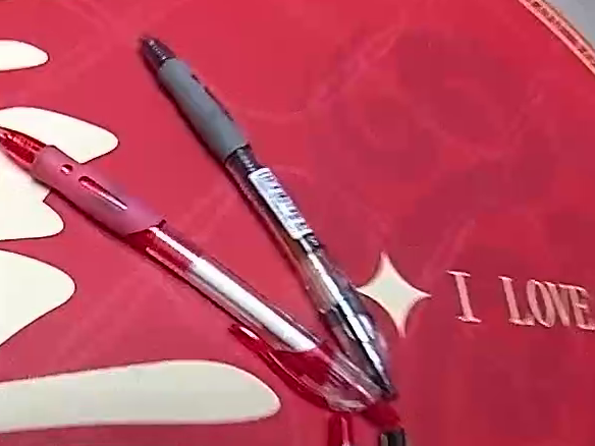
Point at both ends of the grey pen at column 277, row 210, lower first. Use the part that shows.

column 394, row 396 and column 141, row 38

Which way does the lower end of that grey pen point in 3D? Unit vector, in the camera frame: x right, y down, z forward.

(0.55, 0.81, -0.18)

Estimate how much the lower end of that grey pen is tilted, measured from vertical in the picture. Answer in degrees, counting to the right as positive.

35

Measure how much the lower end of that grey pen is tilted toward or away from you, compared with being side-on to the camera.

toward me by 14°

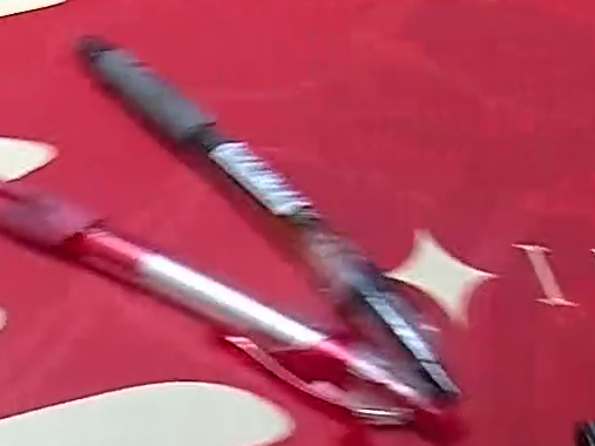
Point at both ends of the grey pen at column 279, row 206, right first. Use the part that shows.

column 458, row 395 and column 79, row 41

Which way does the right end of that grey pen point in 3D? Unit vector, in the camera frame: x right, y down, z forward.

(0.66, 0.65, -0.38)

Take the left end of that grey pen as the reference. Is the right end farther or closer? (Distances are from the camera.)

closer

